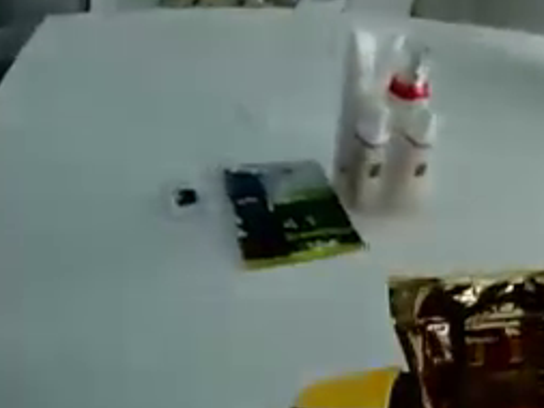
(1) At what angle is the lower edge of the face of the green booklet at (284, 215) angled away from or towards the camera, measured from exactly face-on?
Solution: 51° towards the camera.
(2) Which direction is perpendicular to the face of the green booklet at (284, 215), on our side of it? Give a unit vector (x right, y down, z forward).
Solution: x=0.03, y=-0.79, z=-0.61
